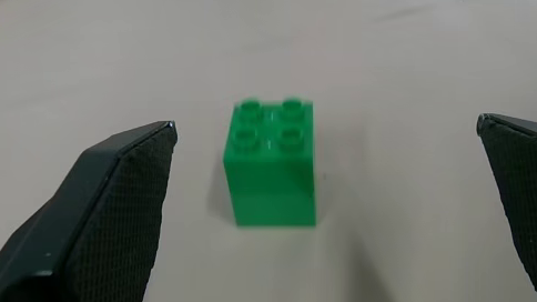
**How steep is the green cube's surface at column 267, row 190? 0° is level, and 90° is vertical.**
87 deg

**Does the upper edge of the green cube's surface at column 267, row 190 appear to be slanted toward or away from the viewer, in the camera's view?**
toward the viewer

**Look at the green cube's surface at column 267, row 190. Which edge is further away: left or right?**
the left edge

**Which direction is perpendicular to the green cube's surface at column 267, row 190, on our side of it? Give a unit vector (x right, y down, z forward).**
(-0.10, 0.64, -0.76)

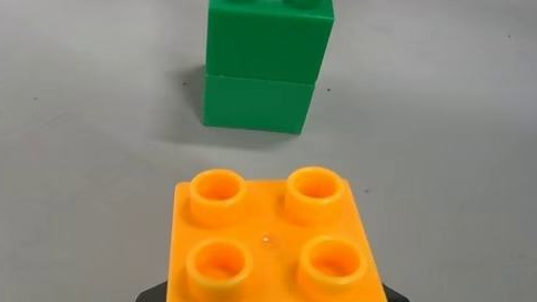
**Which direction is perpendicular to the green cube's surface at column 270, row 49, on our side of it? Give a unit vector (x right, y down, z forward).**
(0.04, 0.65, -0.76)

